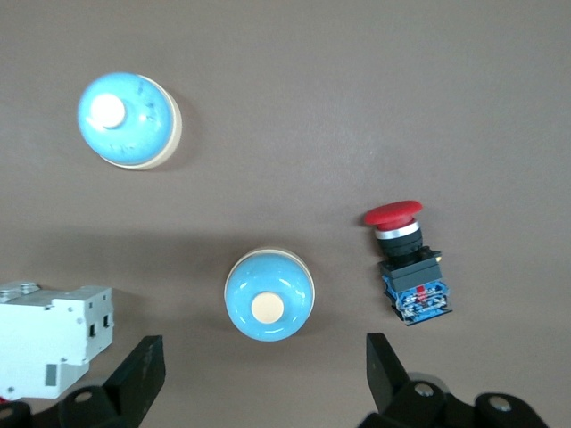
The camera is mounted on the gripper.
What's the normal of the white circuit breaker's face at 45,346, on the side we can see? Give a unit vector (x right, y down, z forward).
x=0.01, y=0.05, z=-1.00

